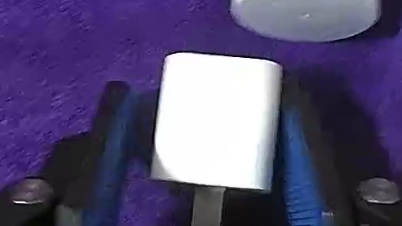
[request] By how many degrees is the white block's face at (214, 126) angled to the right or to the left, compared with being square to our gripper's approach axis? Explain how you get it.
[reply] Normal (right, down, forward): (-0.13, -0.19, -0.97)
Fingers: (0.00, -0.52, 0.85)
Result: Left by 10 degrees
